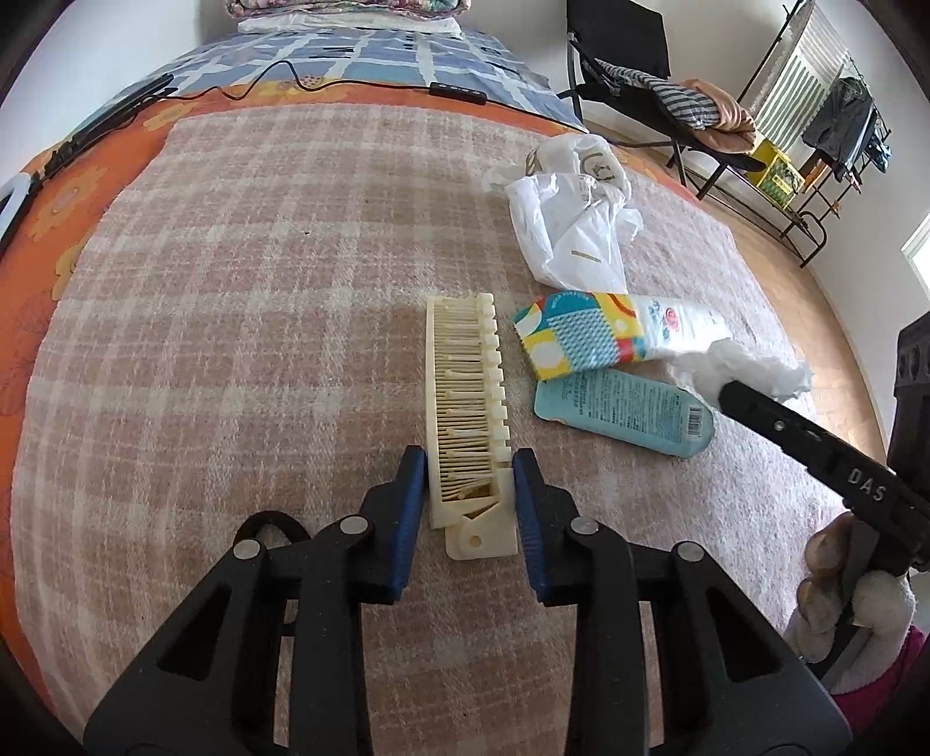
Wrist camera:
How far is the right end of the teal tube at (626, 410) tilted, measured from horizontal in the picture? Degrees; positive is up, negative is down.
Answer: -15
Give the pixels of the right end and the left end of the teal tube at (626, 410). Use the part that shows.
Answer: (714, 433) and (536, 387)
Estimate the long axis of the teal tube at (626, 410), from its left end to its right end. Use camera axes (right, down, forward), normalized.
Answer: x=0.97, y=0.25, z=0.07
